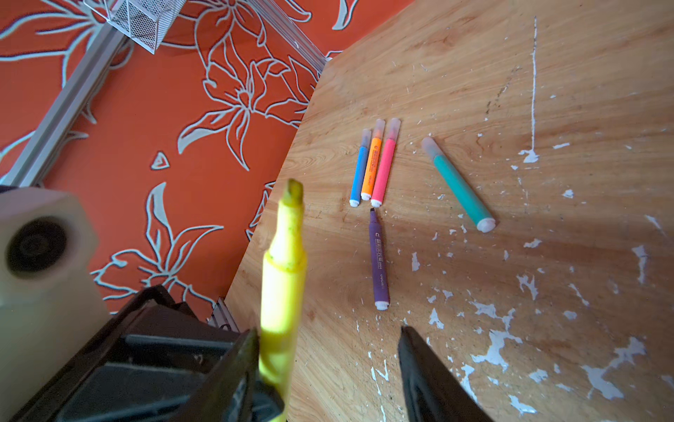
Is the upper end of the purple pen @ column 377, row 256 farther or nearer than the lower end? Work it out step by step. Ends: upper column 373, row 207; lower column 382, row 310
Axis, lower to upper (right, down, forward): [0.01, -0.83, 0.56]
Result: farther
